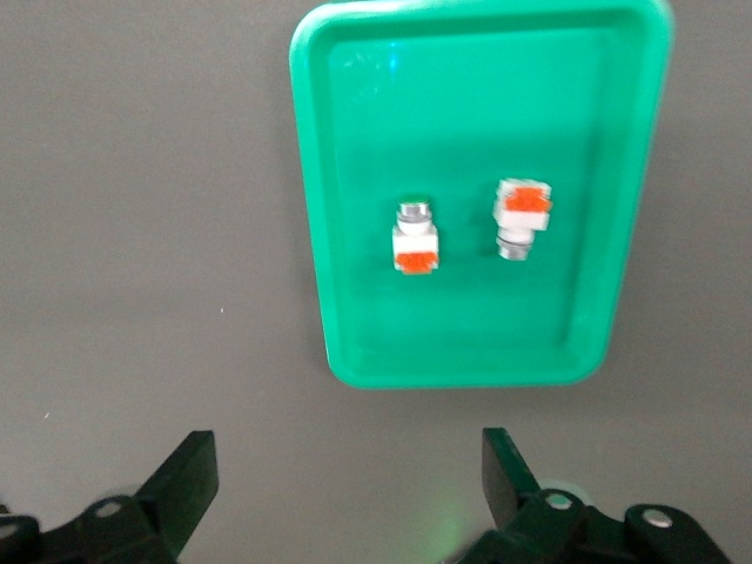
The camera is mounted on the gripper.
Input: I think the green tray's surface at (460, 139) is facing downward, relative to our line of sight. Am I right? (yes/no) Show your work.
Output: Normal (right, down, forward): (-0.05, 0.45, -0.89)
Result: yes
